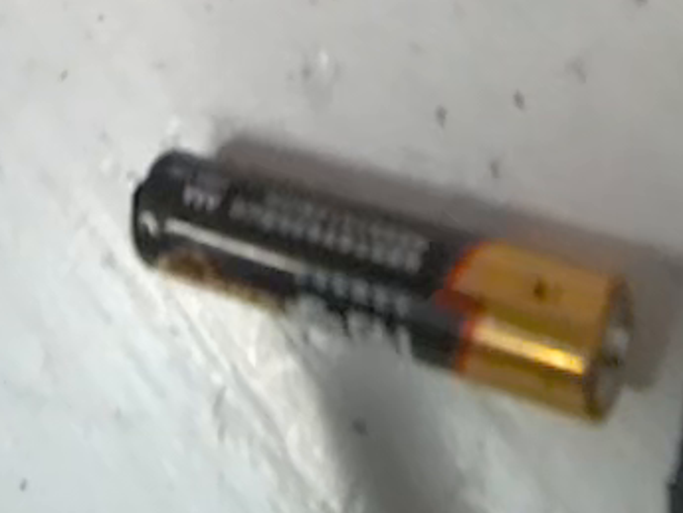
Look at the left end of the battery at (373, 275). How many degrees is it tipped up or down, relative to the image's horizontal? 18 deg up.
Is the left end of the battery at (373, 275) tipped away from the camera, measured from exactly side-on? Yes.
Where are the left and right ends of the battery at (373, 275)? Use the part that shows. (132, 197) and (627, 357)
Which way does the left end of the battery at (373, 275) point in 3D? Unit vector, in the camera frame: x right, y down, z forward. [-0.88, -0.24, 0.41]
